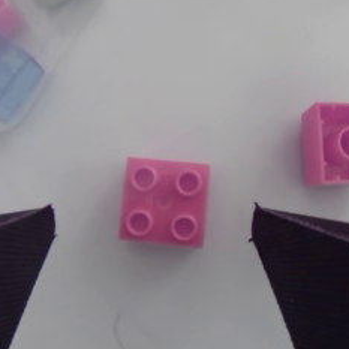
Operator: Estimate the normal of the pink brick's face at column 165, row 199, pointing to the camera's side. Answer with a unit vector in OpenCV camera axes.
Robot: [0.02, -0.02, -1.00]
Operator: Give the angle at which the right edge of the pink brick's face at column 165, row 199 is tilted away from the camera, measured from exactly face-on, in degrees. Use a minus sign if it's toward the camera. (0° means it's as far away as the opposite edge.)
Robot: 0
